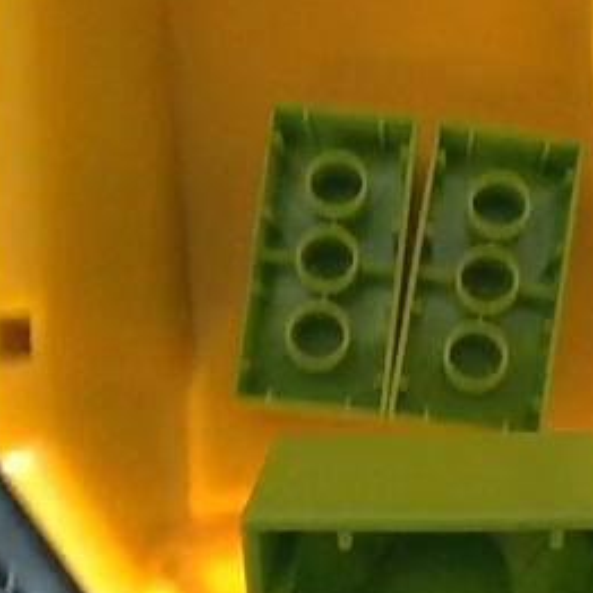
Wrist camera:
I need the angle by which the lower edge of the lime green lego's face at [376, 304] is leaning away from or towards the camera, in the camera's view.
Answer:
10° towards
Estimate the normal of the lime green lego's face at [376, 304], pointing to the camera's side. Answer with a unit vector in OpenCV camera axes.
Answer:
[-0.20, -0.19, -0.96]
